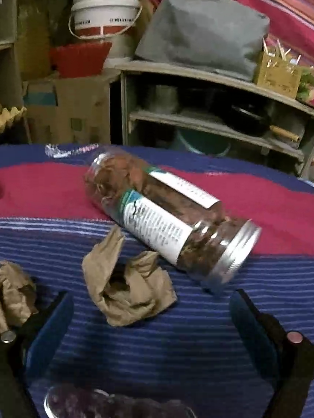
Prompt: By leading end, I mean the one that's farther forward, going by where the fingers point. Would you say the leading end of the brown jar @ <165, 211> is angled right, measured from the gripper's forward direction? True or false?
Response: False

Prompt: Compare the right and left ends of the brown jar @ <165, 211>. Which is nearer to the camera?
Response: The right end

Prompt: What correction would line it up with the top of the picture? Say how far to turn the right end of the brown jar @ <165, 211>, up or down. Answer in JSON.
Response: {"turn": "up", "degrees": 35}

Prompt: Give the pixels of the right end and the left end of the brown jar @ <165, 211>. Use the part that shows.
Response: <240, 266> and <89, 159>

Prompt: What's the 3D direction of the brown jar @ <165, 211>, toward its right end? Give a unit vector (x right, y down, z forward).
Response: x=0.72, y=0.51, z=-0.47

